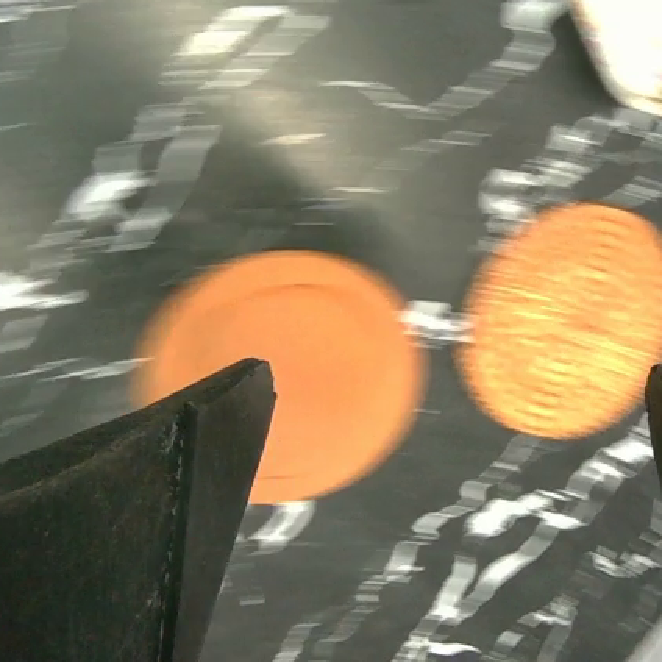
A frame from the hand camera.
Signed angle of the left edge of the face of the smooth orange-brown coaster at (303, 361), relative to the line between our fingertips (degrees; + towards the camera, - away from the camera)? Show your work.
Normal (right, down, forward): x=0.22, y=0.28, z=-0.94
Line between the fingertips: x=0.98, y=0.00, z=-0.22
Result: 24
